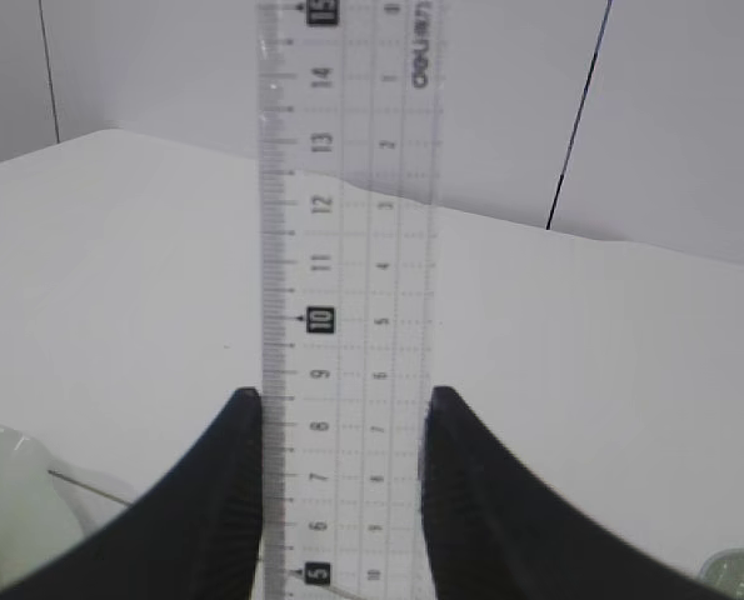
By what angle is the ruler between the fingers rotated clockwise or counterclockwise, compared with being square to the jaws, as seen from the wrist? 0 degrees
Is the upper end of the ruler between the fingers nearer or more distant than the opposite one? Nearer
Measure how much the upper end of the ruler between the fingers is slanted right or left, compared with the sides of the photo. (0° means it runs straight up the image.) 0 degrees
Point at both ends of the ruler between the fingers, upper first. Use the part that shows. (347, 0) and (348, 599)
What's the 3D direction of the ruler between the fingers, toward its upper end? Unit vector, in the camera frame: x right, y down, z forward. [0.01, -0.97, -0.22]
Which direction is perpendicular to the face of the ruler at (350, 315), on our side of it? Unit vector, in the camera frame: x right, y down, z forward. [0.06, 0.23, -0.97]
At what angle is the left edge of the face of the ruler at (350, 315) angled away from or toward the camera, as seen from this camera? Toward by 2 degrees
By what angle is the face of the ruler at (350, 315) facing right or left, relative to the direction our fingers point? 0 degrees
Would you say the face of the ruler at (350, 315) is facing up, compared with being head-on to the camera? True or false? False
